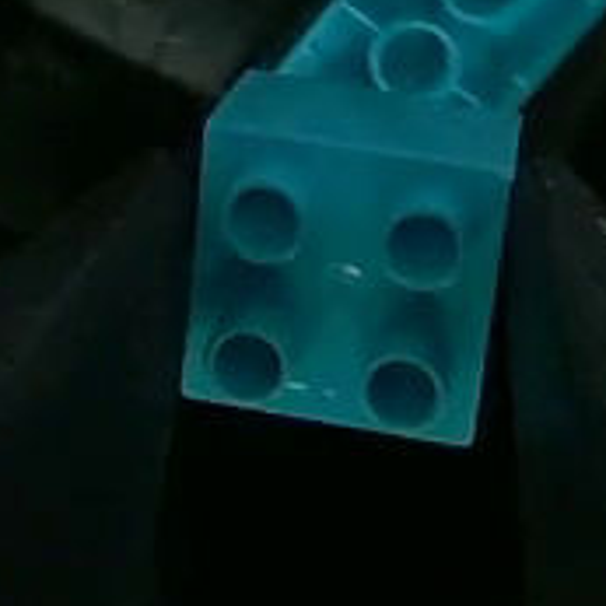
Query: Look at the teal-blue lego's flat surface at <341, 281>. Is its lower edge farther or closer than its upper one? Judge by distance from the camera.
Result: farther
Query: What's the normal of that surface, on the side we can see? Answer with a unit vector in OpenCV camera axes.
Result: (-0.16, 0.38, -0.91)
